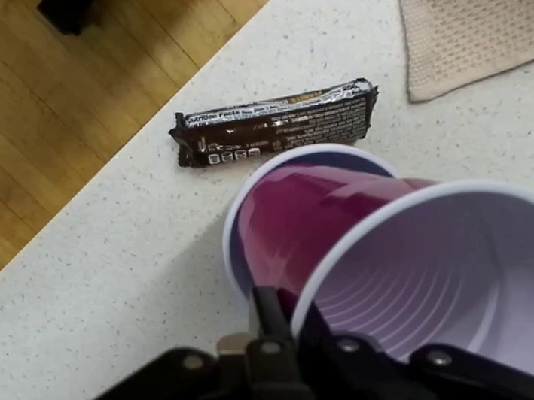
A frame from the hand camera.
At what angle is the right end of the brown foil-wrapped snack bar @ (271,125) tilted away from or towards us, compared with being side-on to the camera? 6° away
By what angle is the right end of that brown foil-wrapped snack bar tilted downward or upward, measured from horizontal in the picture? 10° up
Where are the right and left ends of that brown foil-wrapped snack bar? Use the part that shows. (379,107) and (171,143)
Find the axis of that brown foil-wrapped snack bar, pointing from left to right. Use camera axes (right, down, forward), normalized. (0.99, -0.15, 0.08)
